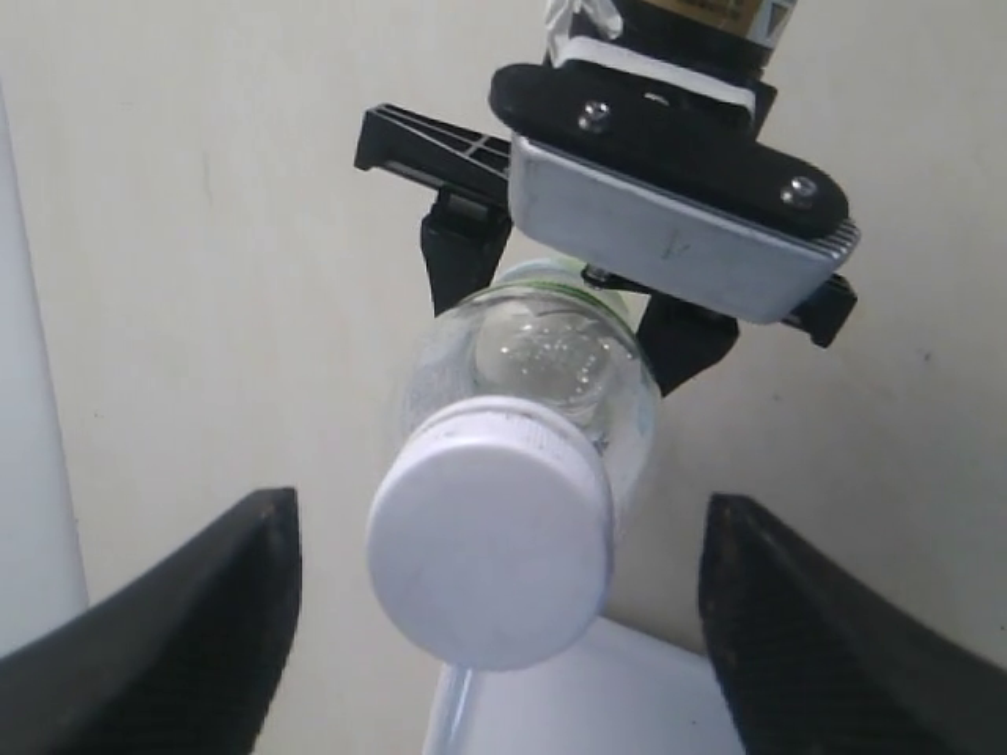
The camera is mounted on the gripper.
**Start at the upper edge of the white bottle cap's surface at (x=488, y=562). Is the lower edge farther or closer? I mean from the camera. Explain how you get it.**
Normal (right, down, forward): [-0.23, 0.10, -0.97]
Result: farther

